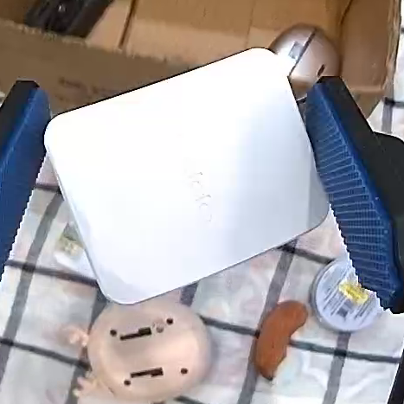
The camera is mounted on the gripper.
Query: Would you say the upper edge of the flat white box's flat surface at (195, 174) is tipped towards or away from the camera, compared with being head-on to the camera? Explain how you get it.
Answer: Normal (right, down, forward): [0.18, 0.23, -0.96]
Result: Towards the camera.
